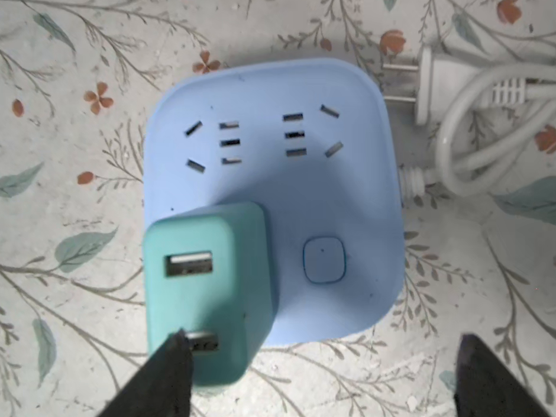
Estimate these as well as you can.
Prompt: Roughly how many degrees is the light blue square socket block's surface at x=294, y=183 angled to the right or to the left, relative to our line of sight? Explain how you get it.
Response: Normal (right, down, forward): [-0.19, 0.04, -0.98]
Result: left by 9°

